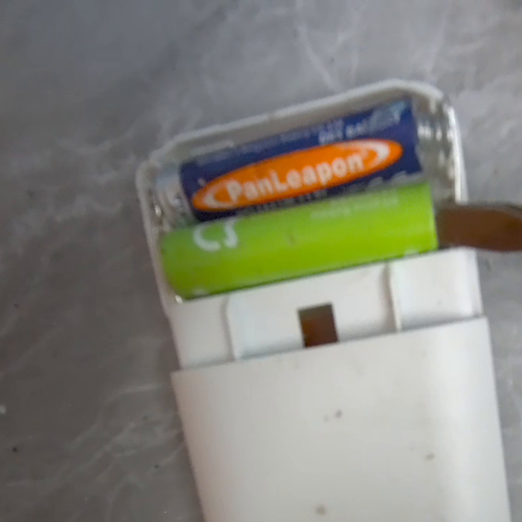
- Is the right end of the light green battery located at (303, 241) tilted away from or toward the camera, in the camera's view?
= toward
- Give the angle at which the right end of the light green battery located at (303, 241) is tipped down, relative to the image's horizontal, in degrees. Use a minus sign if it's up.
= -12
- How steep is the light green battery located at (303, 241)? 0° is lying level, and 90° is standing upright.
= 1 degree
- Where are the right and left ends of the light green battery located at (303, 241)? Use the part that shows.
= (434, 213) and (164, 270)
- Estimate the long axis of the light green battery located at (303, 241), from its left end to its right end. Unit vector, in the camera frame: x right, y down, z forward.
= (0.92, -0.22, -0.31)
